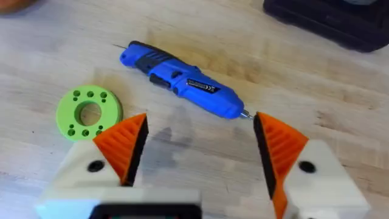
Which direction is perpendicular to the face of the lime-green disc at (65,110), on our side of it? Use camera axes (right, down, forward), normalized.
x=0.12, y=-0.17, z=-0.98
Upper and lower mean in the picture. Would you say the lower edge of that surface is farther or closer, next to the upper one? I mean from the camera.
closer
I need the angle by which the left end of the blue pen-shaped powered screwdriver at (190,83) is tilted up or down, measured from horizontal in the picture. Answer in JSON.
{"direction": "up", "degrees": 30}
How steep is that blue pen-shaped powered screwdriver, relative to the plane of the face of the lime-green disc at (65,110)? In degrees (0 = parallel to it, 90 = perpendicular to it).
4 degrees
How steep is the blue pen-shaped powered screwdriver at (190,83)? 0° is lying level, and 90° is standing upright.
3 degrees
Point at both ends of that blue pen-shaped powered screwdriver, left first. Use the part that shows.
(125,46) and (251,118)
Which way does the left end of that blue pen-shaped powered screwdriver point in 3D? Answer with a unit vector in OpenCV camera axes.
x=-0.86, y=-0.50, z=0.05
